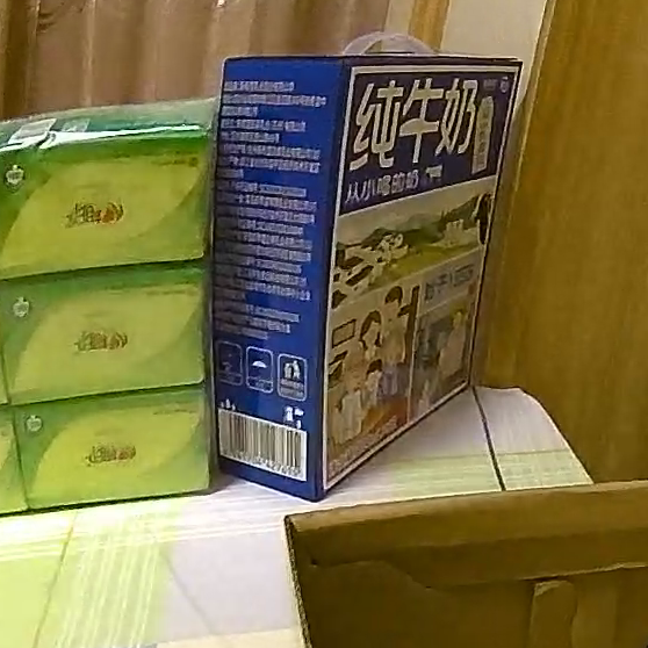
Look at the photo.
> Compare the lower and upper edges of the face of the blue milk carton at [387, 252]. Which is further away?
Lower.
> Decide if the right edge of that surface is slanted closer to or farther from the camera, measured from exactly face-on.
Farther.
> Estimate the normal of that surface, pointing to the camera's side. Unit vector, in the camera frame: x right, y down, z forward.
[0.81, 0.20, -0.54]
